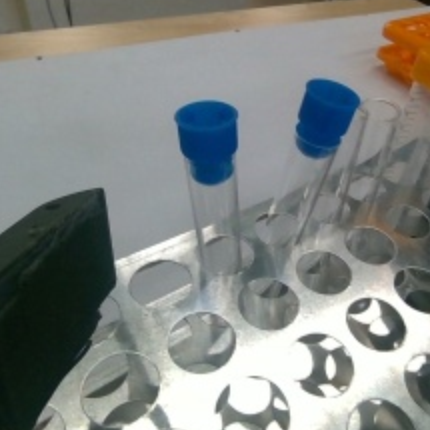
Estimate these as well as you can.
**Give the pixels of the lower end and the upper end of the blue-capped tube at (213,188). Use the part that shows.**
(221,274) and (205,101)

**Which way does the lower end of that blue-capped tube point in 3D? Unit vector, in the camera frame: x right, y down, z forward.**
(0.06, 0.61, 0.79)

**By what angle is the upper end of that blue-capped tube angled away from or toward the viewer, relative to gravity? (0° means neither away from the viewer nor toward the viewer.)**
Toward by 8 degrees

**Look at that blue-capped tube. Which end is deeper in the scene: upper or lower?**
Lower

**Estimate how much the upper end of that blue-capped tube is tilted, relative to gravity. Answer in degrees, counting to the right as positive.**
-6

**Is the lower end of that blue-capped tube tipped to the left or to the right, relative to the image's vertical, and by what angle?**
Right by 5 degrees

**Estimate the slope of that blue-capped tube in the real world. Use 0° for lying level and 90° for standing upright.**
80 degrees

